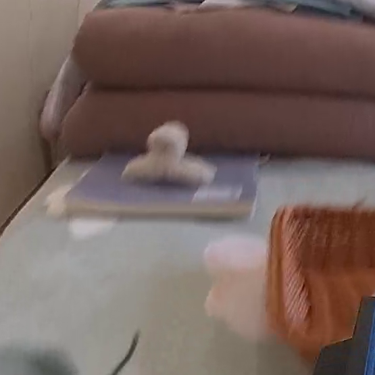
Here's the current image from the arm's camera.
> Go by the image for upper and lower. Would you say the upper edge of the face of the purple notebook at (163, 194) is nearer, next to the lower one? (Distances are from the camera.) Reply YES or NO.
NO
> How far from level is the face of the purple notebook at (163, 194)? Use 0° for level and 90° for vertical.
2 deg.
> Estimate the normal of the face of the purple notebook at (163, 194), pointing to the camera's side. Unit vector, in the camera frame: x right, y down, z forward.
x=-0.06, y=-0.89, z=-0.45
